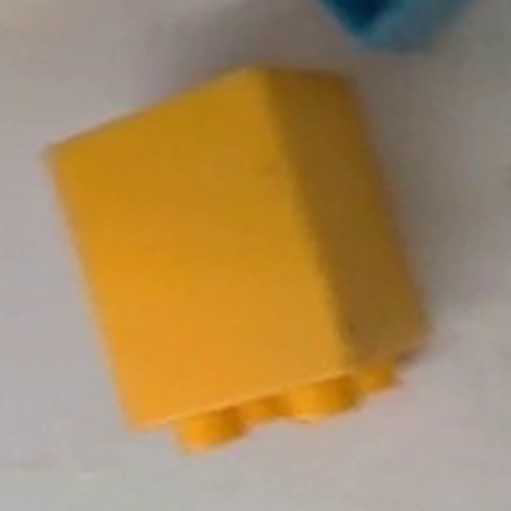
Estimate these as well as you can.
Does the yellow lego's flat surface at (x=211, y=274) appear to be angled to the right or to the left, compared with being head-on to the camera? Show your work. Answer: Normal (right, down, forward): (-0.38, 0.09, -0.92)
Result: left
